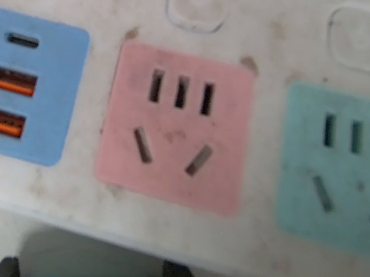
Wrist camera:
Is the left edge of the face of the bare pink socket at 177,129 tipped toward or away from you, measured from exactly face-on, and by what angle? Toward by 14°
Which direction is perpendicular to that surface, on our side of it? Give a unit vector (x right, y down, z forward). (0.26, -0.10, -0.96)
